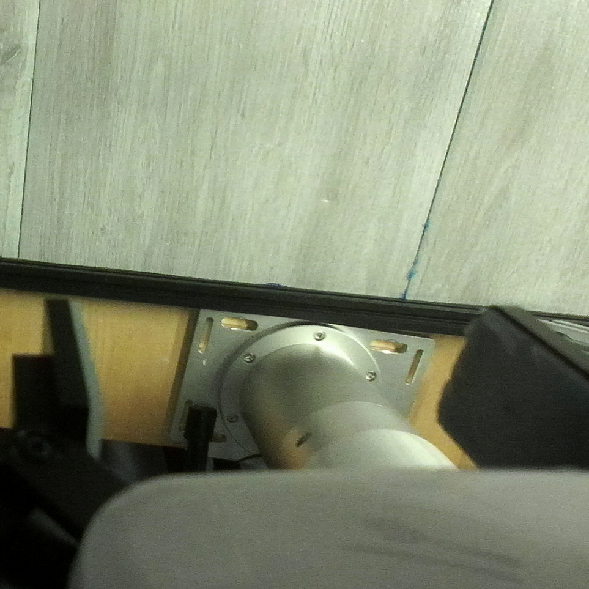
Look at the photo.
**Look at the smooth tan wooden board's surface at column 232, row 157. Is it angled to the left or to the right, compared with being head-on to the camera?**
Right.

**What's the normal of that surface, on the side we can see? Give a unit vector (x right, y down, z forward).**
x=0.28, y=0.29, z=-0.91

